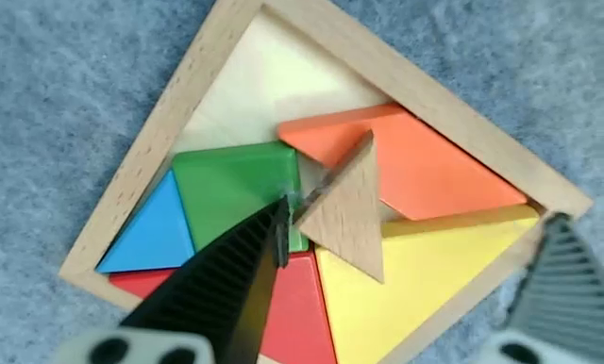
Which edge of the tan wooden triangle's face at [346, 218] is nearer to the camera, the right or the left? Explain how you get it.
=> Normal (right, down, forward): x=0.22, y=0.48, z=-0.85
Result: left
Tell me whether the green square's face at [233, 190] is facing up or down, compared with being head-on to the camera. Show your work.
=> Normal (right, down, forward): x=0.02, y=0.49, z=-0.87
Result: down
